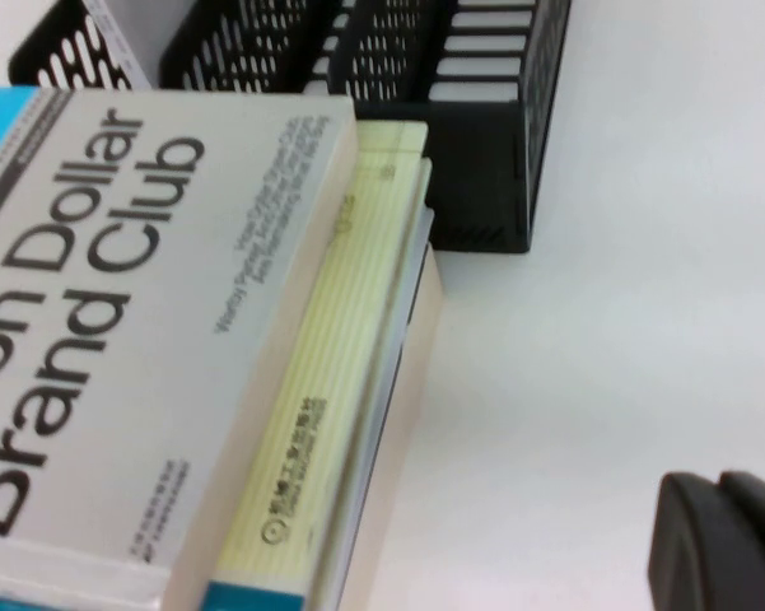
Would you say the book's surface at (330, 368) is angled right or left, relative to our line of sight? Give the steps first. Normal (right, down, forward): (-0.11, -0.58, -0.81)
Result: left
